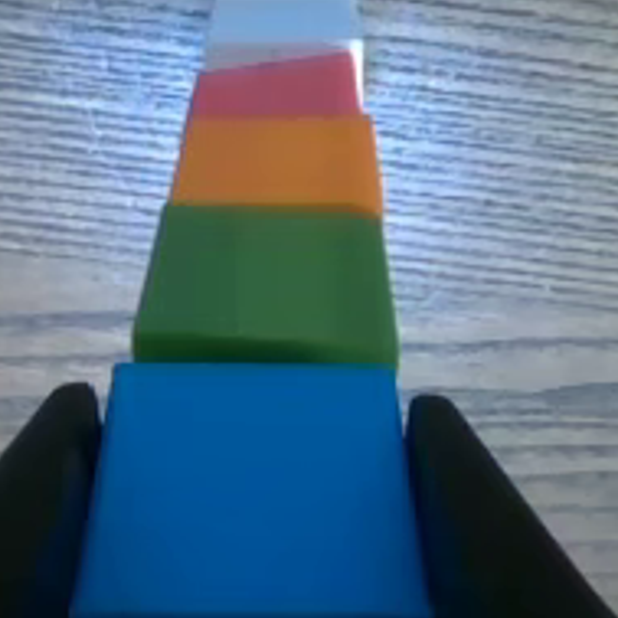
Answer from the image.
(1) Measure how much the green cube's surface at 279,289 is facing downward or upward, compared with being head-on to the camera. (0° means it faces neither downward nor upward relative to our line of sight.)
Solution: 54° upward
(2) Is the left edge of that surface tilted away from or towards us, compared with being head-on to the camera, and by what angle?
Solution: 1° away from us
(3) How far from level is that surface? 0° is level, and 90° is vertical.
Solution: 86°
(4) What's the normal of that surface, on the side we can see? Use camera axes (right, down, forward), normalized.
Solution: (0.00, -0.80, -0.60)
